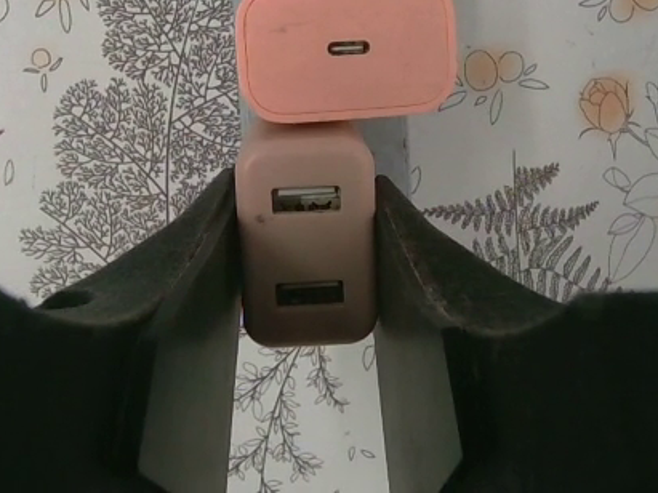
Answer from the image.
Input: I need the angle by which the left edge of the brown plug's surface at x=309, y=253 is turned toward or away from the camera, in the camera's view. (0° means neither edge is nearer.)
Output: 2° toward
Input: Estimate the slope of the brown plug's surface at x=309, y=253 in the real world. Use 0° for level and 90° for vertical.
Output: 5°
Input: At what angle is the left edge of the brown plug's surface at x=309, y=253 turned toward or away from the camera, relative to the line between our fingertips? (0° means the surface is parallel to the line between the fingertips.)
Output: 3° toward
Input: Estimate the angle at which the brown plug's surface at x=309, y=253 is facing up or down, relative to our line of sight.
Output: 23° down
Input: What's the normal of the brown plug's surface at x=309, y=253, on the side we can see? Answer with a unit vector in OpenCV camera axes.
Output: x=0.06, y=0.38, z=-0.92
